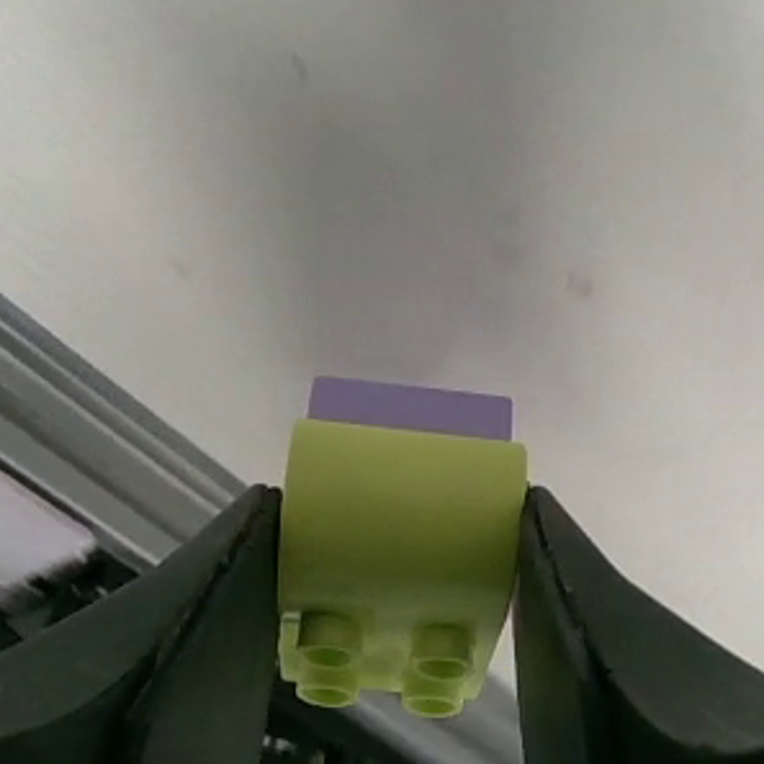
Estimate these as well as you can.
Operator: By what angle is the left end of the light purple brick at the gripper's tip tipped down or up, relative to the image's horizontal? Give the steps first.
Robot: Ends: left (310, 397); right (512, 418)
Result: 6° up
